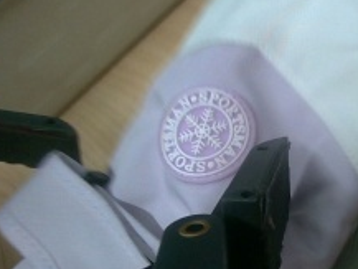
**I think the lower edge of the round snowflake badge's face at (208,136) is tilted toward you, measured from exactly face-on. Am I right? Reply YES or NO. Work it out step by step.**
Normal (right, down, forward): [-0.37, -0.20, -0.91]
Result: YES

